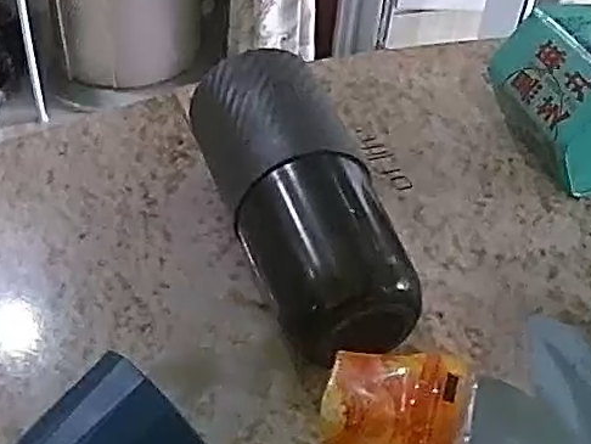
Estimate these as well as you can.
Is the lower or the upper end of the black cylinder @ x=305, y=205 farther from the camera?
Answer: The upper end
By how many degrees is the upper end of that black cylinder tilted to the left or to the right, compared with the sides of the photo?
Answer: 26 deg to the left
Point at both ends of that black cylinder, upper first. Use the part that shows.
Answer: x=232, y=55 and x=378, y=358
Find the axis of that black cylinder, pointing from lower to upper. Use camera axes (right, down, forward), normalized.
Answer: [-0.35, -0.77, 0.54]
